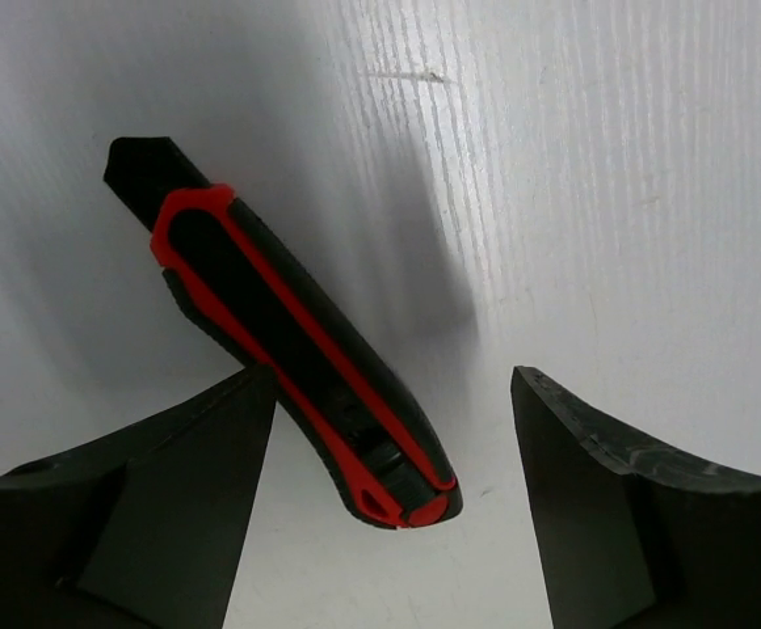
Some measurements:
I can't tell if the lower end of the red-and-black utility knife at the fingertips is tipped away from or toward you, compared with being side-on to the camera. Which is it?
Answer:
Away
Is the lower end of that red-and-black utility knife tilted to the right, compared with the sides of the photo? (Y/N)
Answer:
Y
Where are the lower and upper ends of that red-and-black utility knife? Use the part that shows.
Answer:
[443, 527] and [123, 135]
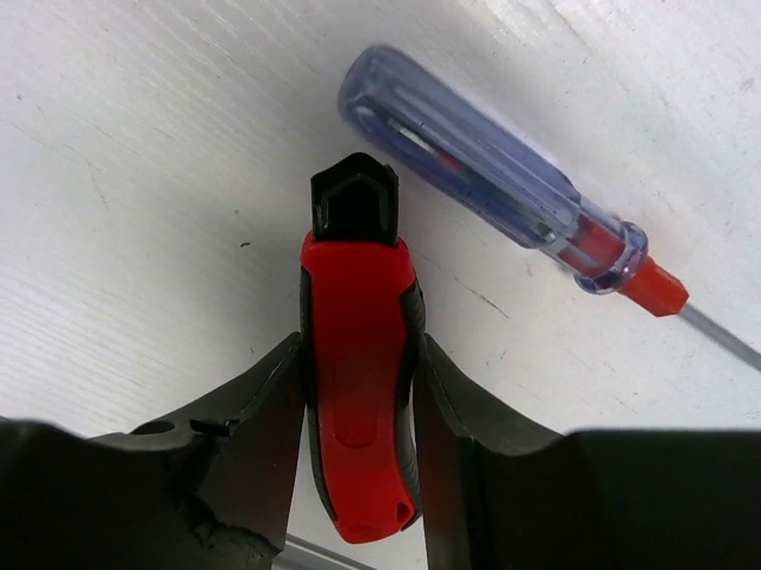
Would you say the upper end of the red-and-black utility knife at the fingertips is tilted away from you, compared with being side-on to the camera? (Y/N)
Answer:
N
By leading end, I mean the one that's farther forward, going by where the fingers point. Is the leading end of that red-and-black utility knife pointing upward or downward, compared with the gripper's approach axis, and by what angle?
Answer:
68 degrees up
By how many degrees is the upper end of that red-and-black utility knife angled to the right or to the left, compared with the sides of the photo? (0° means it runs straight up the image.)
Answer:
1 degree left
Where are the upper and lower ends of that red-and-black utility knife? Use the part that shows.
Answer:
[355, 153] and [363, 543]
